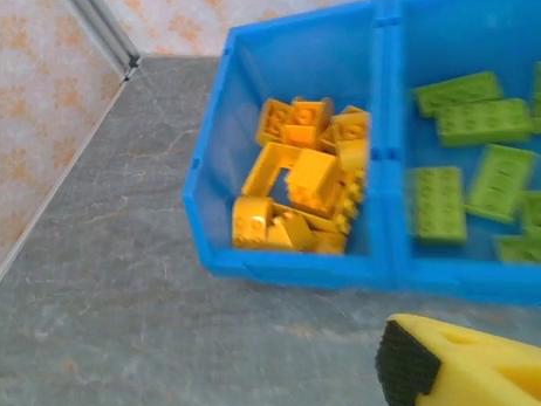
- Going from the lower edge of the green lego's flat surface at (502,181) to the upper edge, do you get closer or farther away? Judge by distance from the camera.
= Farther away
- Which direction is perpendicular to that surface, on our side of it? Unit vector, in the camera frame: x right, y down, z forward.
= x=-0.42, y=-0.47, z=-0.78
